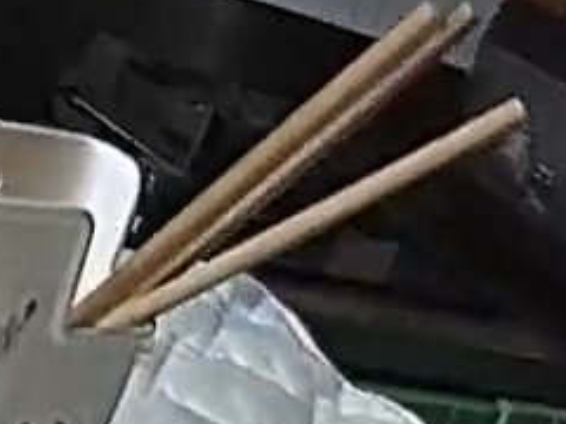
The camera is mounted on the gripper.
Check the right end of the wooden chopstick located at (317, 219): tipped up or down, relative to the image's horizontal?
up

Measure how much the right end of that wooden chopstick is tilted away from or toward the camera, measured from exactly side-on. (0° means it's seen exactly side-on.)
toward by 3 degrees

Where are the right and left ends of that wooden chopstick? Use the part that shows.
(525, 110) and (106, 328)

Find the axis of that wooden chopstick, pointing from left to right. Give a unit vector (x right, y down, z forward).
[0.88, -0.46, -0.06]

